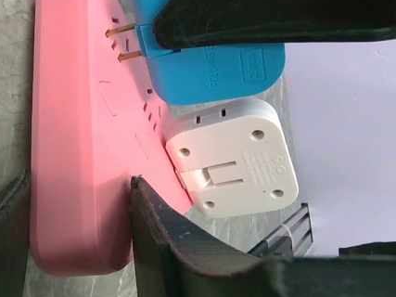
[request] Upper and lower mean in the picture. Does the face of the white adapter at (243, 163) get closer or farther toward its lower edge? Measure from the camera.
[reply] farther
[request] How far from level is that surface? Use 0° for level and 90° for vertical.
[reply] 79°
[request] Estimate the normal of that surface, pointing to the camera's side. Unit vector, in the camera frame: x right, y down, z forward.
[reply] [-0.08, 0.61, -0.79]
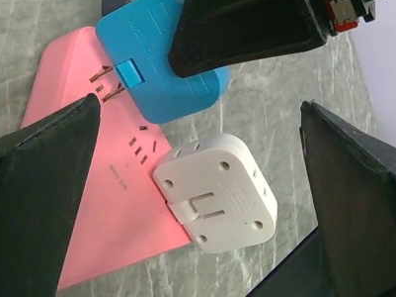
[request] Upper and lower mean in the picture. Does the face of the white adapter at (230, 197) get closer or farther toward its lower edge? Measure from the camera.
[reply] farther
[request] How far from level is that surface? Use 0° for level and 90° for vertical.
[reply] 78°
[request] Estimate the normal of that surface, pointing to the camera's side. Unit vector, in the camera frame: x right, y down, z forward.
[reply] [-0.30, 0.56, -0.77]
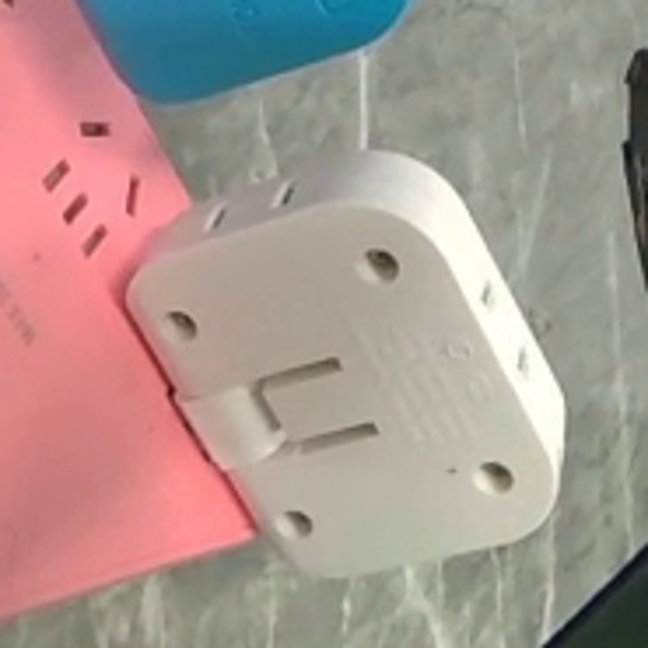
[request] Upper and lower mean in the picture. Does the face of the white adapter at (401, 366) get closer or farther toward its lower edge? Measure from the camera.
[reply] farther
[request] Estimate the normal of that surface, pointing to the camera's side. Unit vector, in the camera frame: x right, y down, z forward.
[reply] [-0.31, 0.53, -0.79]
